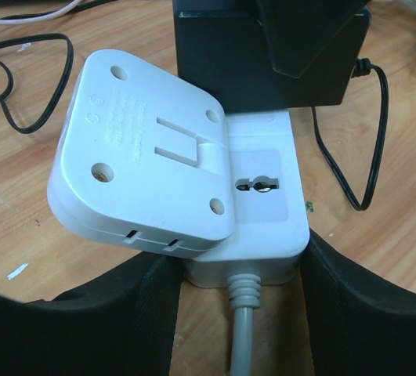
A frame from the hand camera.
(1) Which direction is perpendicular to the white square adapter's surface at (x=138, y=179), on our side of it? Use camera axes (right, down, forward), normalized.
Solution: x=0.53, y=-0.48, z=-0.70
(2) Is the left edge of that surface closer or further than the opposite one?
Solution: Closer.
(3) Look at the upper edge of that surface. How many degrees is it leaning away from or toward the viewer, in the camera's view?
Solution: 33° away.
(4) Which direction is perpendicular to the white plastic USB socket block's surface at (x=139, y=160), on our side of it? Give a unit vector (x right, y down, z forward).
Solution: x=0.53, y=-0.48, z=-0.70
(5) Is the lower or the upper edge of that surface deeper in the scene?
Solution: Upper.
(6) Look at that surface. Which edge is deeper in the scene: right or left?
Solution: Right.
